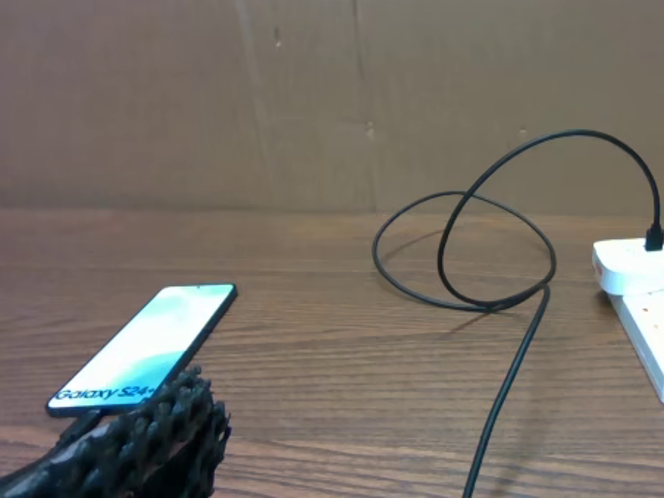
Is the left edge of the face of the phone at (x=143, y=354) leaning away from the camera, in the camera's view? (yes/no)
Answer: yes
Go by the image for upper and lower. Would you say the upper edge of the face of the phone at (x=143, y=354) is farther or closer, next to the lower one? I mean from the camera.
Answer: farther
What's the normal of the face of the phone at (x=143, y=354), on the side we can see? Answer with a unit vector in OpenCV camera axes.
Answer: x=-0.16, y=-0.88, z=-0.44
